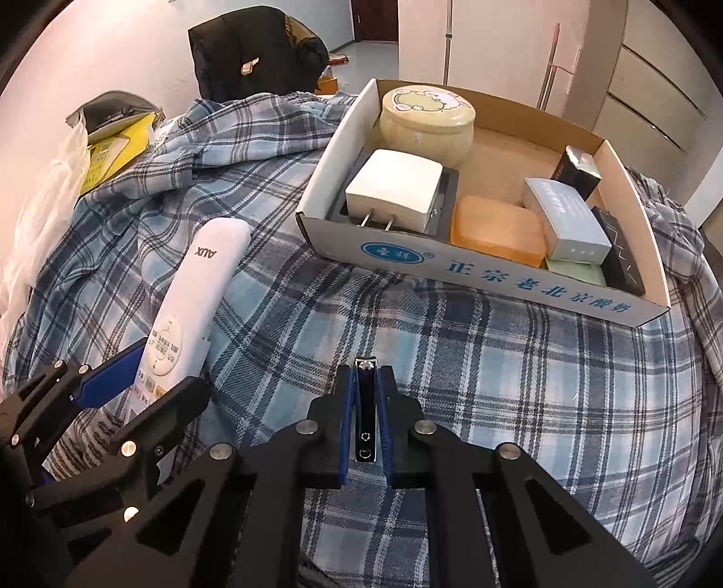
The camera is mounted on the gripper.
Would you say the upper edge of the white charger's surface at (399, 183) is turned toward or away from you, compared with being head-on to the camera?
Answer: Away.
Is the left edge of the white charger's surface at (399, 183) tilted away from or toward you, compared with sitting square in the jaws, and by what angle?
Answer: Away by 3°.
